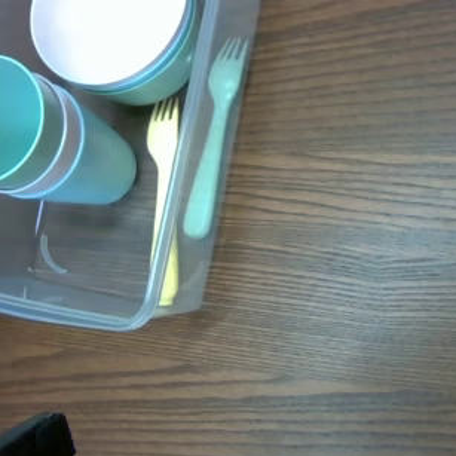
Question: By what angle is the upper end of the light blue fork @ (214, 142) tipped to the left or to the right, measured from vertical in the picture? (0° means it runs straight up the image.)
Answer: 10 degrees right

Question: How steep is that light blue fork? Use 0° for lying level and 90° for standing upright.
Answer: 4 degrees

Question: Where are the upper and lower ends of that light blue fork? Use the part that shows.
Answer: (233, 37) and (197, 239)

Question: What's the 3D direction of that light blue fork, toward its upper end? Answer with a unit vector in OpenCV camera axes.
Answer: (0.18, -0.98, 0.03)

